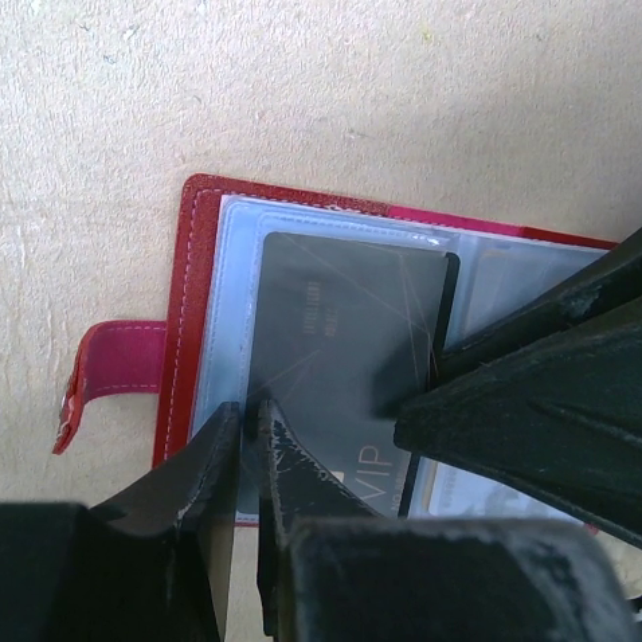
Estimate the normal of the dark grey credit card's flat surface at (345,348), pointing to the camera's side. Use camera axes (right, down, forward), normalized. [0.23, 0.18, -0.95]
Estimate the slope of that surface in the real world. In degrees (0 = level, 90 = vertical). 2 degrees
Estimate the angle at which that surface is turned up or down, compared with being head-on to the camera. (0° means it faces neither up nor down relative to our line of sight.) down by 14 degrees
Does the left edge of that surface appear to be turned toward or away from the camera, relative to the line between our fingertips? toward
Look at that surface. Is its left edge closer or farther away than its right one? closer
